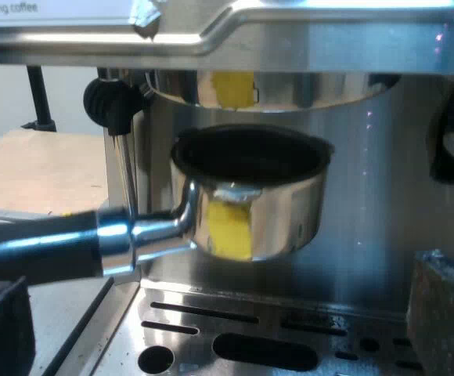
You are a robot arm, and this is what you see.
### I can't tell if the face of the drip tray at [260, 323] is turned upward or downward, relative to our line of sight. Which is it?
upward

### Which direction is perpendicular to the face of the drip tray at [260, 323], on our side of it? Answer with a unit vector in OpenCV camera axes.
[-0.02, -0.89, -0.45]

